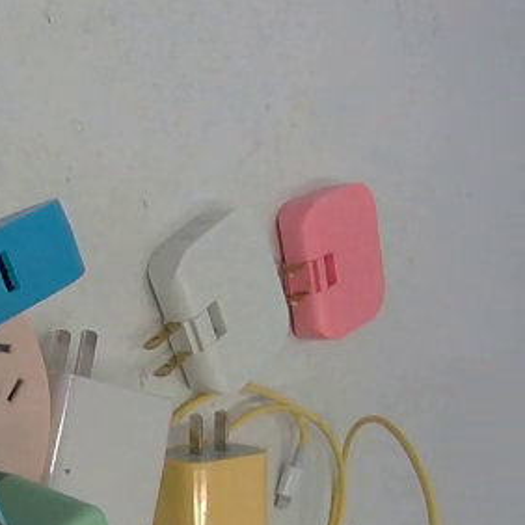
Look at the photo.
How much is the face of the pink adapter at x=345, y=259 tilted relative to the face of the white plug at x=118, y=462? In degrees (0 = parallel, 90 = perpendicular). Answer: 4 degrees
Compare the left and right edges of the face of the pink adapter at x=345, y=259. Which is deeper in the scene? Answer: the right edge
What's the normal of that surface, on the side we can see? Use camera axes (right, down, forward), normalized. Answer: x=0.79, y=-0.02, z=-0.61
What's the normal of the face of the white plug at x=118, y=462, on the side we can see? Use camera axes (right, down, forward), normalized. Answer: x=0.83, y=-0.04, z=-0.55
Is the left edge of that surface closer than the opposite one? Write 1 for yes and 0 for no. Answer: 1
